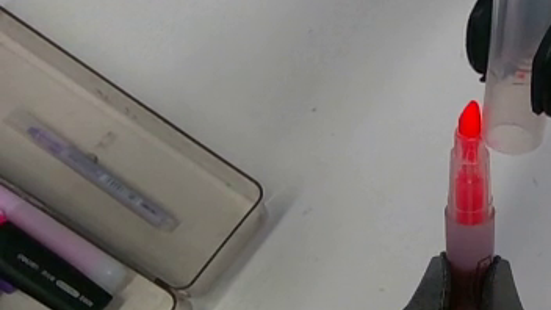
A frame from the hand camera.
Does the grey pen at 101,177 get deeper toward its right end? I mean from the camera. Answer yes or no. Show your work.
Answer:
Ends: right 174,228; left 19,119
Axis, left to right (right, down, forward): (0.77, 0.59, -0.24)
Result: No
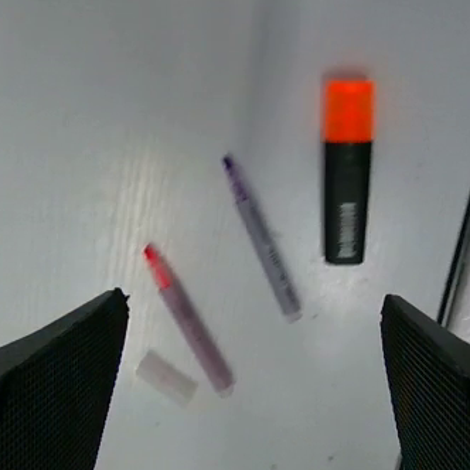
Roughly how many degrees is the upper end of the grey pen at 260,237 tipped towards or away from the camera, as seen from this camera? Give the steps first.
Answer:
Ends: upper 225,155; lower 296,320
Axis, lower to upper (right, down, forward): (-0.40, -0.90, -0.19)
Result: Towards by 12 deg
